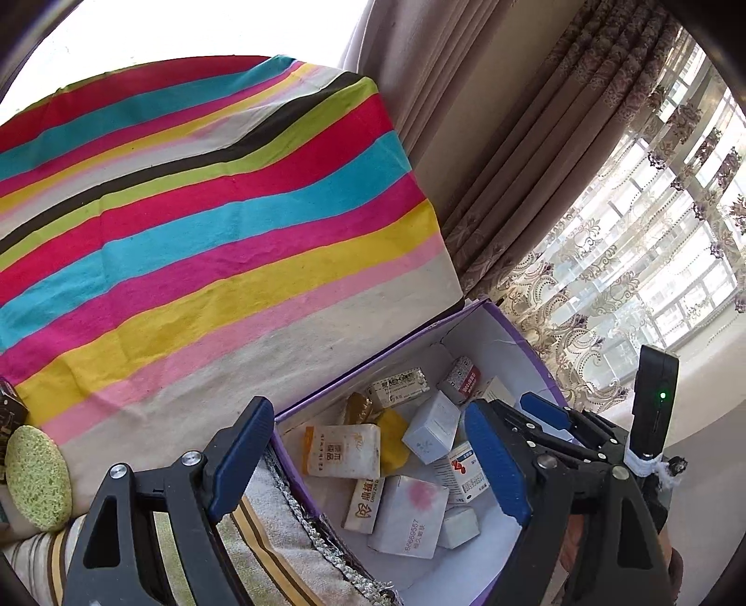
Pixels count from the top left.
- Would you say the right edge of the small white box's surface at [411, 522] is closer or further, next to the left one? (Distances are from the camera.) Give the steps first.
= Normal (right, down, forward): x=0.36, y=-0.57, z=-0.74
Result: further
